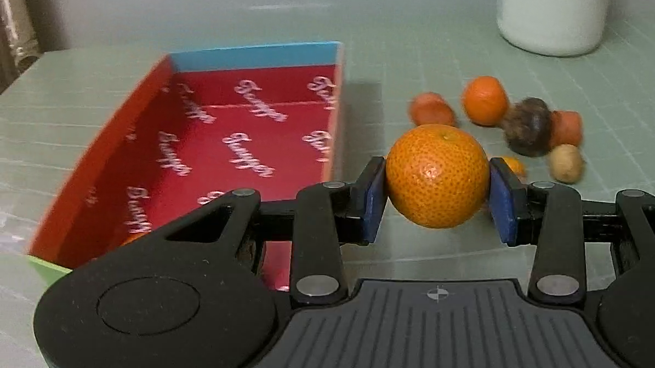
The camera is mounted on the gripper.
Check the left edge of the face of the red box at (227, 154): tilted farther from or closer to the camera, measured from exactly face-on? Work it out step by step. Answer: Normal (right, down, forward): [-0.13, -0.71, -0.69]
Result: farther from the camera
